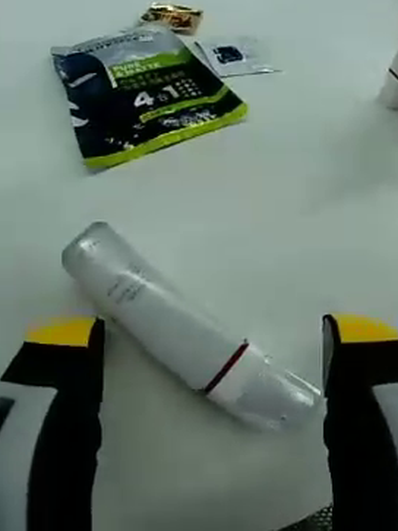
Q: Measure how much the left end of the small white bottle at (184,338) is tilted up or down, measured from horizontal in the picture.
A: Up by 38 deg
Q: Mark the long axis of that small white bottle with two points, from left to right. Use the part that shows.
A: (75,238) and (305,420)
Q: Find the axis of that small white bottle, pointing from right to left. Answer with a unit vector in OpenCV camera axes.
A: x=-0.77, y=-0.62, z=0.15
